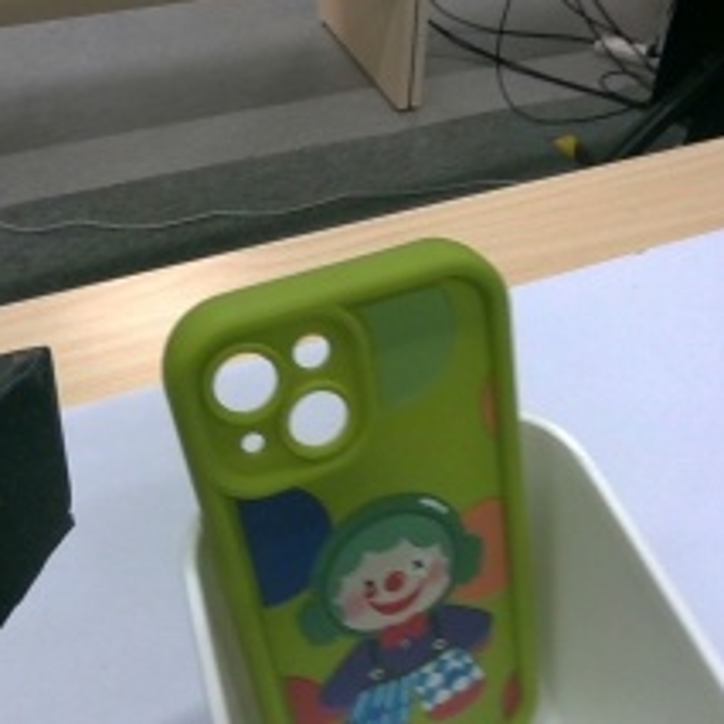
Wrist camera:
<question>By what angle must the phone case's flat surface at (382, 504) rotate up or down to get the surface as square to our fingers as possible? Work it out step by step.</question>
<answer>Normal (right, down, forward): [0.36, 0.37, -0.85]
Fingers: [0.00, -0.36, 0.93]
Result: turn it up by 3°</answer>
